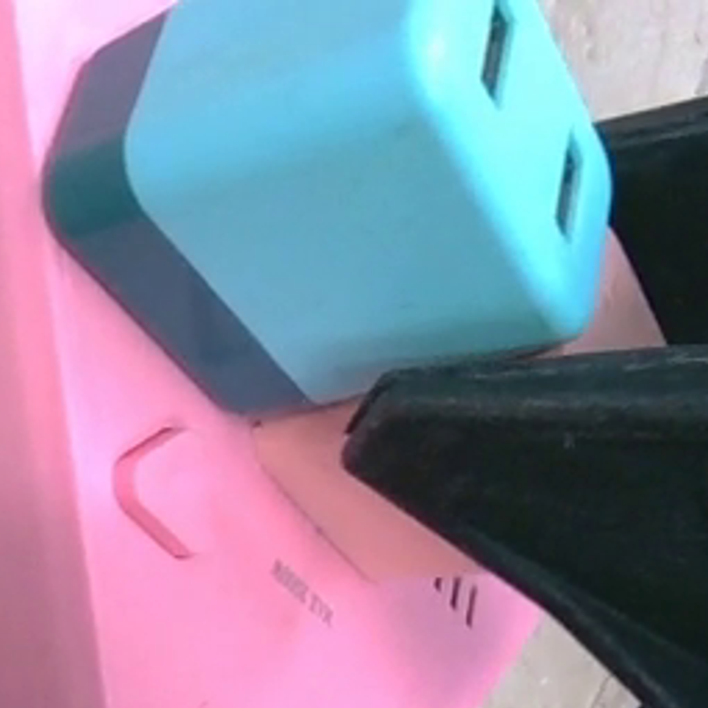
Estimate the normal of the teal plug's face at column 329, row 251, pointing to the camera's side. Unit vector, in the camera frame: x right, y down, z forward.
(-0.12, 0.74, -0.66)
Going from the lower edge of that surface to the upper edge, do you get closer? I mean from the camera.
Yes
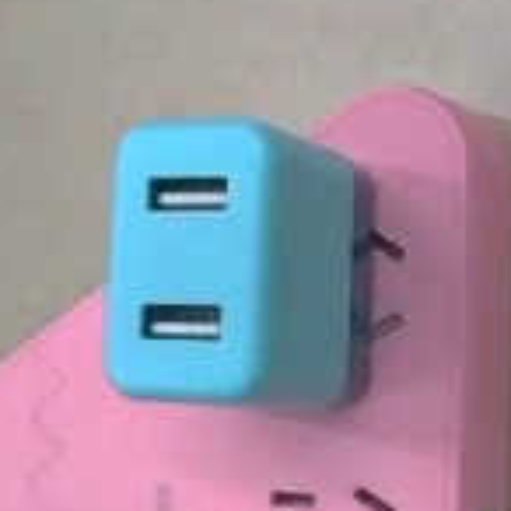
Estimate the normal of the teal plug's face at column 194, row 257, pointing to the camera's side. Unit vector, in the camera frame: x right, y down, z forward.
(-0.41, -0.11, -0.91)
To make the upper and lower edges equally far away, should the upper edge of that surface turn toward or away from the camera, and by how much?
Turn it 7 degrees toward the camera
